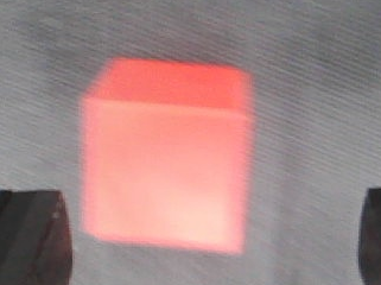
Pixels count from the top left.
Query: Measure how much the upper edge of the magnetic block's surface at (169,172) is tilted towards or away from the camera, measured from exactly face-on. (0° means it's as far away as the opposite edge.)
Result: 25 deg towards the camera
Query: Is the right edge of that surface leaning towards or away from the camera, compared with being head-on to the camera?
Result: towards the camera
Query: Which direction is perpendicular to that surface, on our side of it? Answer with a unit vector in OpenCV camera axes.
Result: [-0.11, 0.37, -0.92]
